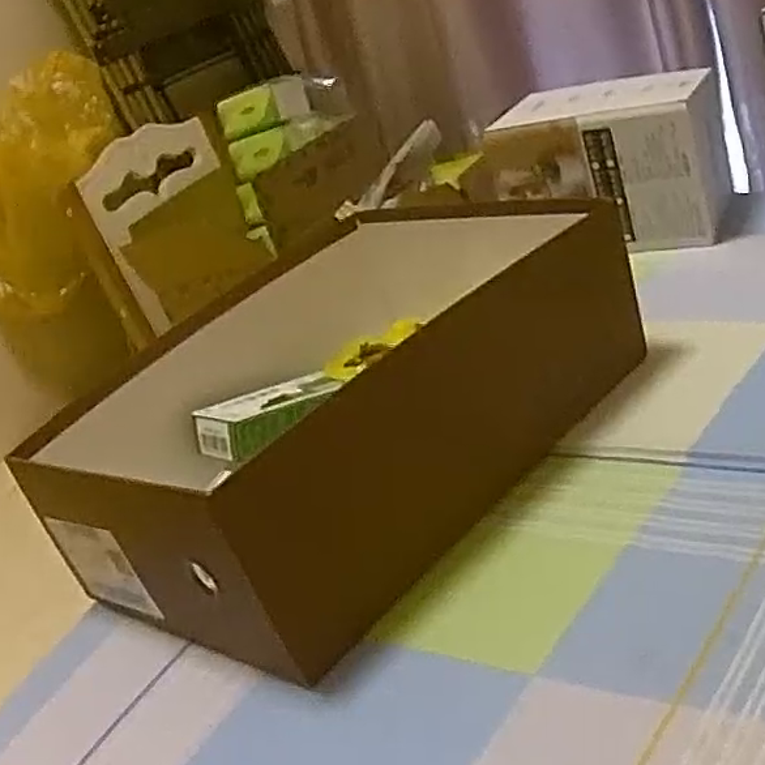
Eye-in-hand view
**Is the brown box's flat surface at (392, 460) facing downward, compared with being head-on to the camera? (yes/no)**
Yes

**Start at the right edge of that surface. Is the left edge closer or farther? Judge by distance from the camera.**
Closer

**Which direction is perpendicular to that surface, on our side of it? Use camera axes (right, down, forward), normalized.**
[0.69, 0.07, -0.72]

